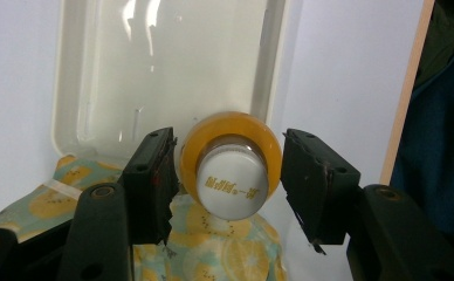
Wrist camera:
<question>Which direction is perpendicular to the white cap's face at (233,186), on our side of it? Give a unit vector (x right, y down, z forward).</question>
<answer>x=-0.02, y=0.16, z=-0.99</answer>
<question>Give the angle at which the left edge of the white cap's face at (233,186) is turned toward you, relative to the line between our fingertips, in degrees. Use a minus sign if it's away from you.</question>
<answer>-6</answer>
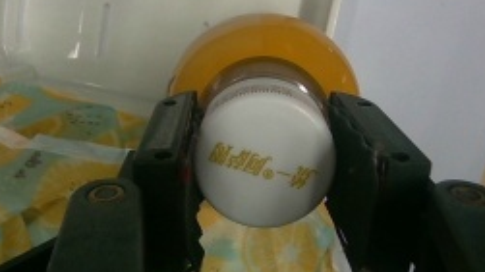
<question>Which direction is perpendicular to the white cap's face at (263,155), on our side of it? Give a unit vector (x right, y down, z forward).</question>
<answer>x=-0.01, y=0.31, z=-0.95</answer>
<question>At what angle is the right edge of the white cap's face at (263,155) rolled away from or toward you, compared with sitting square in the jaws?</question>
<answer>Toward me by 3 deg.</answer>
